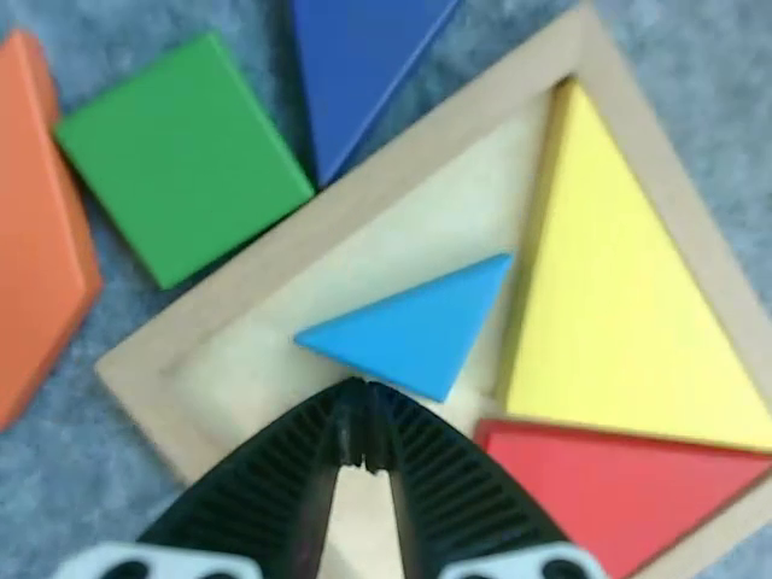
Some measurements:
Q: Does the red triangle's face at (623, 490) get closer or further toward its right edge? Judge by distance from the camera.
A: Further
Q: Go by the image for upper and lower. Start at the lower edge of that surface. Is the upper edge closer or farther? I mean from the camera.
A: Closer
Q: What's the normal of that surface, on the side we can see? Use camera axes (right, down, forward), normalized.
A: (0.09, 0.17, -0.98)
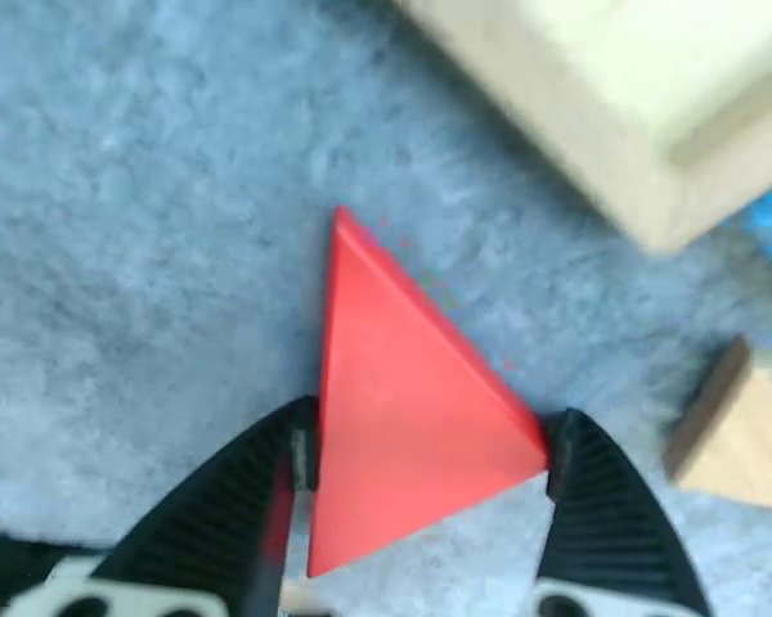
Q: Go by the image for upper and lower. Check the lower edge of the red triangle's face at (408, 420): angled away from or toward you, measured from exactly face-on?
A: Away
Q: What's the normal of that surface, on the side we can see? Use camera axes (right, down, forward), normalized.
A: (-0.04, 0.50, -0.86)
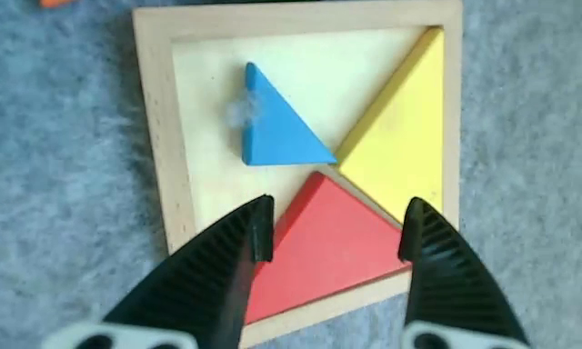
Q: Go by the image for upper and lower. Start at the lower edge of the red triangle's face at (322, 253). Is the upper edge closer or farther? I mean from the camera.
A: Closer
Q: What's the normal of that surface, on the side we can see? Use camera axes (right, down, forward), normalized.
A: (0.39, 0.29, -0.87)
